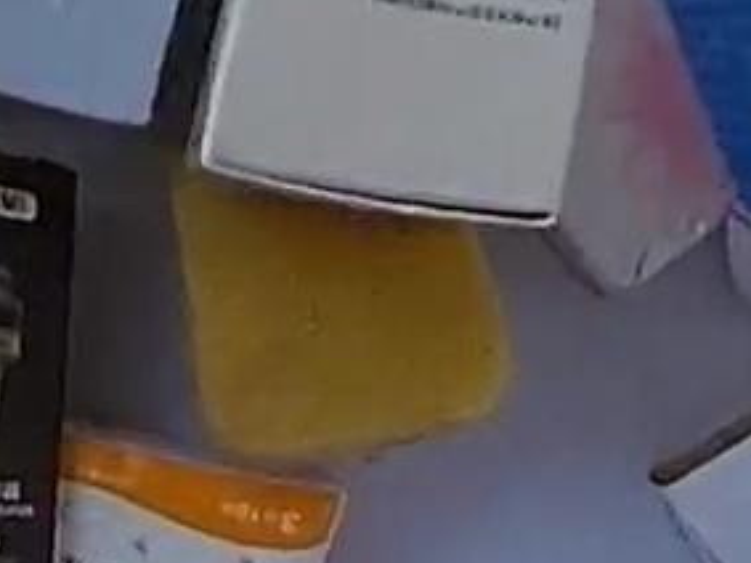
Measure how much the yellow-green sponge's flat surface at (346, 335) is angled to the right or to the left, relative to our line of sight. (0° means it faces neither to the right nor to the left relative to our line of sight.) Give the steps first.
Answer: Normal (right, down, forward): [0.00, -0.13, -0.99]
Result: To the left by 1°.
